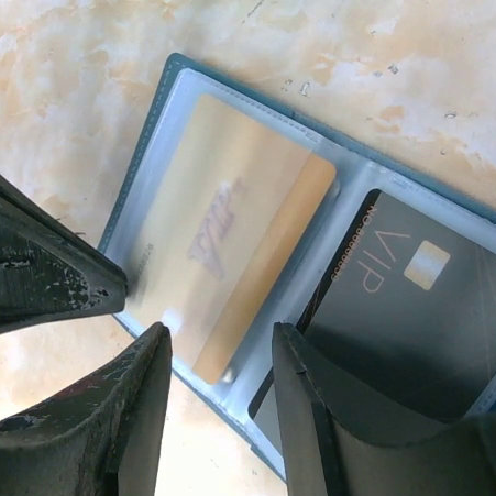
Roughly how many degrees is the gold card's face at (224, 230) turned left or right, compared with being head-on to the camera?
left by 34°
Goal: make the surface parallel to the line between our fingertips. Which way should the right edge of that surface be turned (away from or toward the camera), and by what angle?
turn it away from the camera by 33°
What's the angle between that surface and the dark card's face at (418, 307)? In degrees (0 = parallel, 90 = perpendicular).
5°
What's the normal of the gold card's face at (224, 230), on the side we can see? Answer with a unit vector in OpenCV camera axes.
x=-0.51, y=0.00, z=-0.86
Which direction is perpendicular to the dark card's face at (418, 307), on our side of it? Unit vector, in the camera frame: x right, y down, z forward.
x=-0.52, y=-0.09, z=-0.85
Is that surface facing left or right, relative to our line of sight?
left
